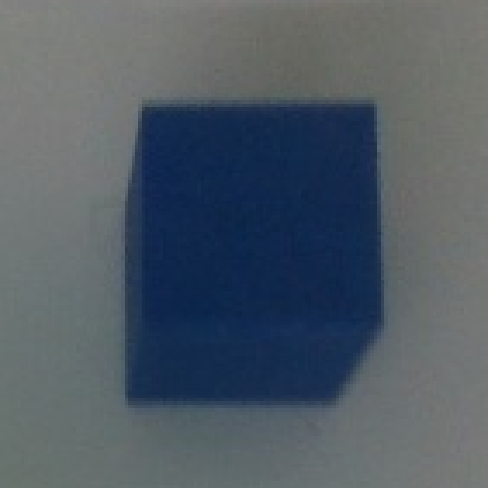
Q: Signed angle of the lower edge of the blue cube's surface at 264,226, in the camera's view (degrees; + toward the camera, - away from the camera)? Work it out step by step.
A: Normal (right, down, forward): x=0.10, y=-0.39, z=-0.92
Result: 24
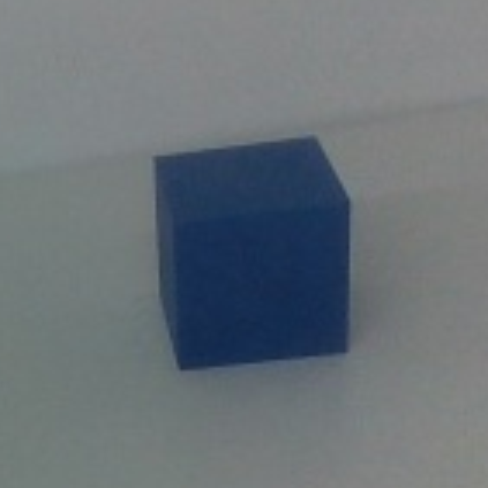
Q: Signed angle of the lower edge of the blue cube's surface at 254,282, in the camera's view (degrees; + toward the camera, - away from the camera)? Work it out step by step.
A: Normal (right, down, forward): x=0.13, y=0.56, z=-0.82
Result: -36
